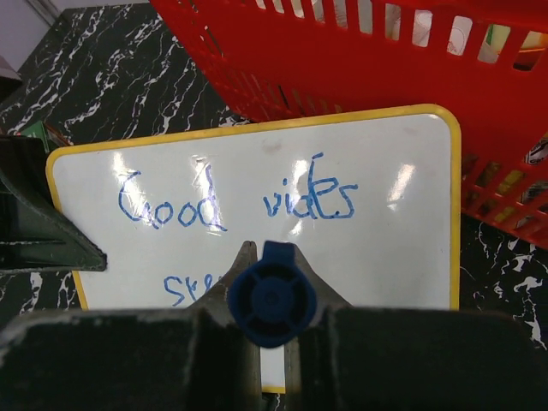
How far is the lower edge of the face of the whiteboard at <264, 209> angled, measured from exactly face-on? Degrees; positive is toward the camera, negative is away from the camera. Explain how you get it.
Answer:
Normal (right, down, forward): [-0.20, 0.22, -0.95]
Result: -14
